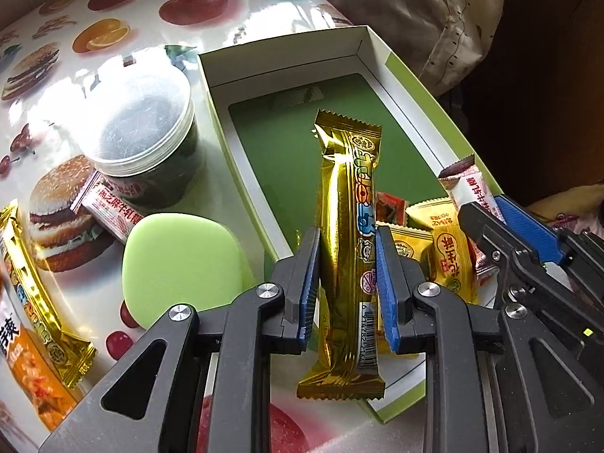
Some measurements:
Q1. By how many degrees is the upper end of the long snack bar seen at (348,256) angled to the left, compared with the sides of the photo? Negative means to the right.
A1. 0

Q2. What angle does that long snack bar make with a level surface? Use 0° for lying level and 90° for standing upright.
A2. 3°

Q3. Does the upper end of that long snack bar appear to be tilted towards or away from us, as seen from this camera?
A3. away from us

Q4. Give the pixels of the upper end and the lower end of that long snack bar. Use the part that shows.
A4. (348,109) and (347,400)

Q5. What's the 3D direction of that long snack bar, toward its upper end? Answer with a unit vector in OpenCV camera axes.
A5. x=0.06, y=-0.96, z=0.27

